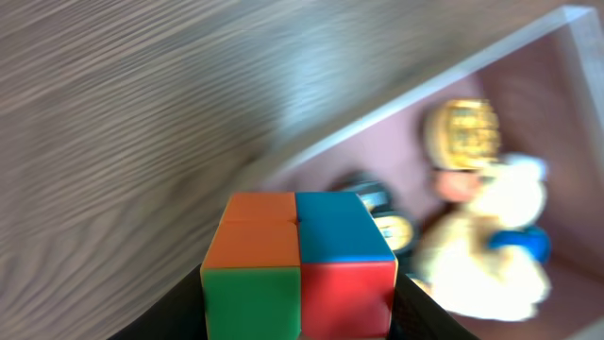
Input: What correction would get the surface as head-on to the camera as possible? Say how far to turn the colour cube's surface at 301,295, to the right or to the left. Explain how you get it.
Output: Normal (right, down, forward): (0.09, 0.20, -0.98)
Result: Turn it 6° to the left
